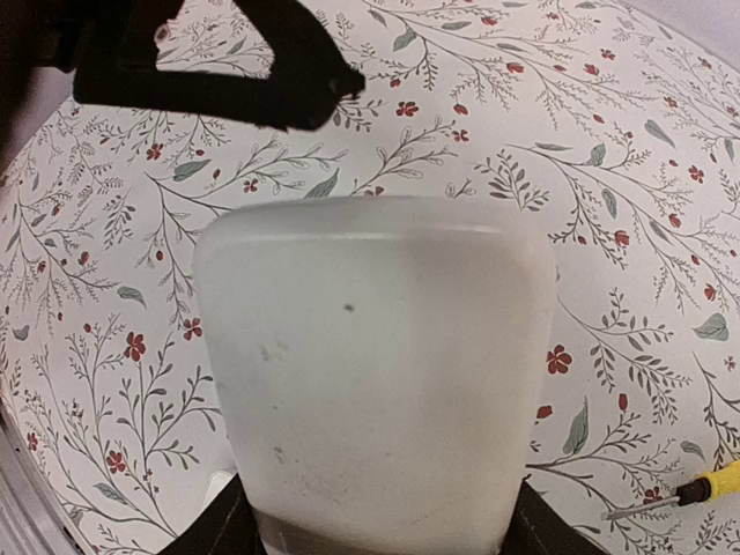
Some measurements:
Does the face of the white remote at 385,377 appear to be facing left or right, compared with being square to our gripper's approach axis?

left

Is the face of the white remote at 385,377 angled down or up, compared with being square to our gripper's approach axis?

up

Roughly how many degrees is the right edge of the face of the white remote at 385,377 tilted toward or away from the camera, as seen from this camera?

8 deg toward

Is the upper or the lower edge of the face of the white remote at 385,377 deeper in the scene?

lower

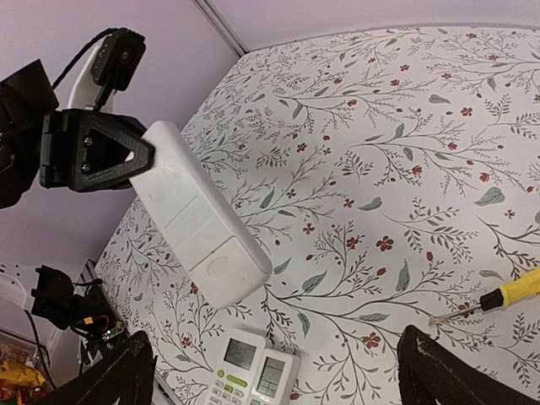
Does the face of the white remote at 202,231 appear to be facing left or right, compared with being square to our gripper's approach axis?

left

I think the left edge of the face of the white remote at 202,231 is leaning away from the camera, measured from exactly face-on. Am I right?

yes

